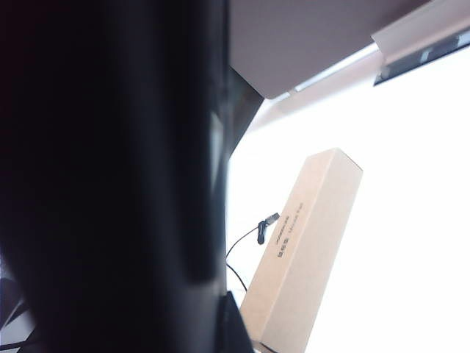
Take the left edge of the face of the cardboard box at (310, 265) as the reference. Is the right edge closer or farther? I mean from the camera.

farther

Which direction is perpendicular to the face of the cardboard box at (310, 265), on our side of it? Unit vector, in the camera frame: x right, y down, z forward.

(0.50, -0.19, -0.84)

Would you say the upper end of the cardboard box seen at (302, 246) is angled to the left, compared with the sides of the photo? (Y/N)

N

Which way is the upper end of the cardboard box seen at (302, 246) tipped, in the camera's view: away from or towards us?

away

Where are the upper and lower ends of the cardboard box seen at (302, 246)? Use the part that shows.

(338, 149) and (264, 352)

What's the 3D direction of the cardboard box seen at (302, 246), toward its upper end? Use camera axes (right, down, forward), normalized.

(0.42, -0.80, 0.43)

